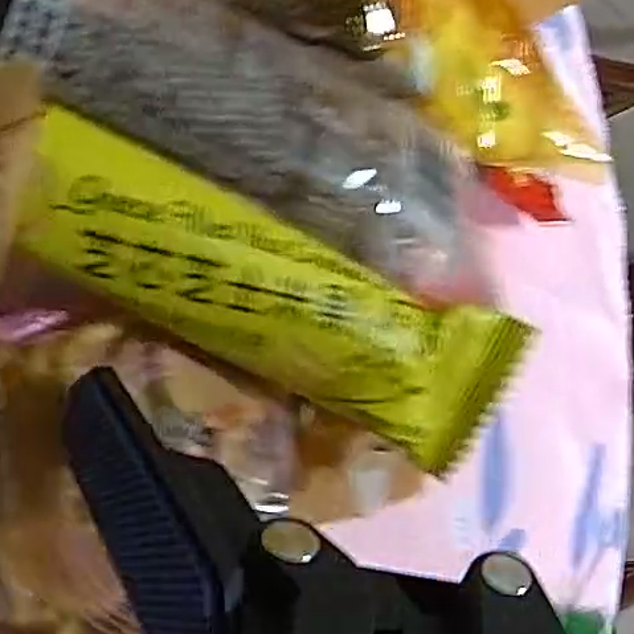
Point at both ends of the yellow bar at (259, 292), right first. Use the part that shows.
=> (490, 423) and (18, 164)
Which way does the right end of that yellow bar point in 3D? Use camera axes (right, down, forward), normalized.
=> (0.79, 0.42, 0.45)
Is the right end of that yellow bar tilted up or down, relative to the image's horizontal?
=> Down.
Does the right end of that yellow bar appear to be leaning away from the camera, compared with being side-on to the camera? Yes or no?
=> Yes.
